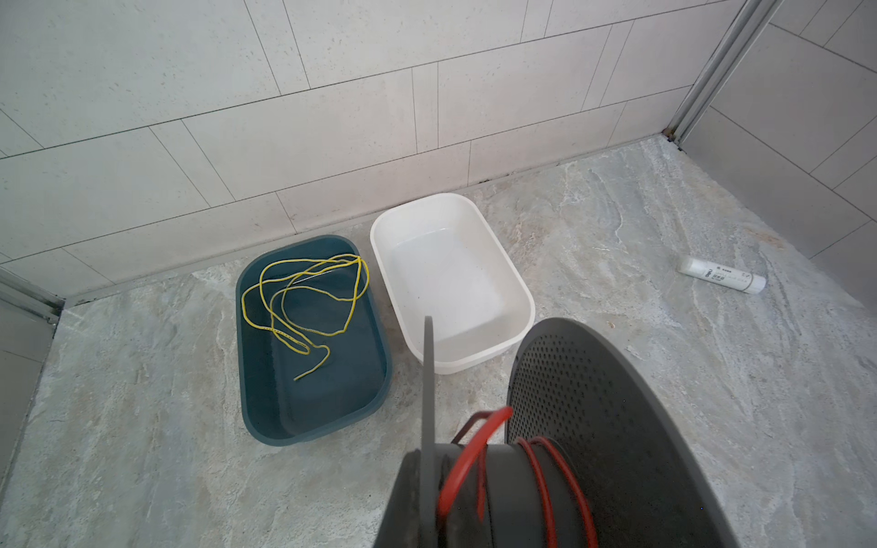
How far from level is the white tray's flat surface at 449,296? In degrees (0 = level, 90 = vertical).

1 degree.

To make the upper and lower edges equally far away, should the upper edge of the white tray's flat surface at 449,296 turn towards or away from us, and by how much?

Turn it towards us by 29 degrees.

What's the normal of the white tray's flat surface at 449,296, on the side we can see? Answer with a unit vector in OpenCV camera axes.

[0.01, -0.55, -0.84]

